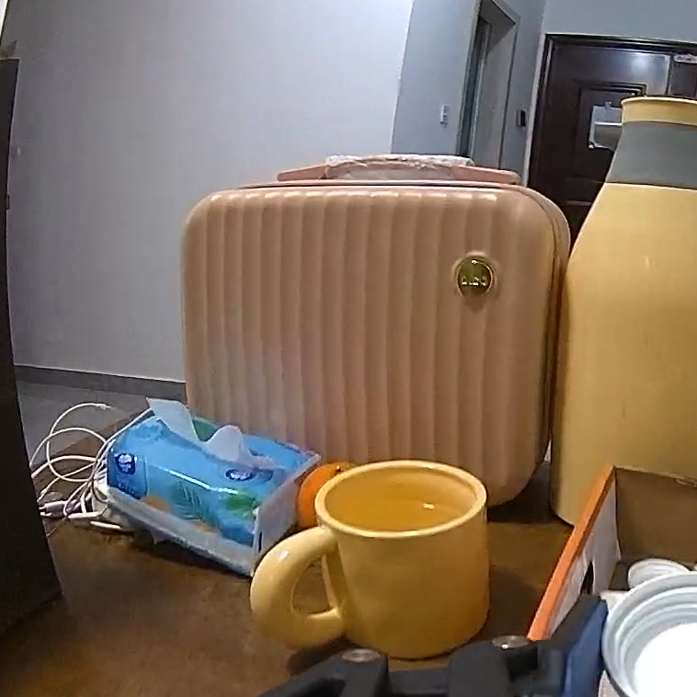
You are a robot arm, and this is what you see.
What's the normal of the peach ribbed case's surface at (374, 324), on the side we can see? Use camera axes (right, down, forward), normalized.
[-0.41, 0.20, -0.89]
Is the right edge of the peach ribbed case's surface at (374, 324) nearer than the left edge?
yes
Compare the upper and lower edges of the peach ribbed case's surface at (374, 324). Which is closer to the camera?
upper
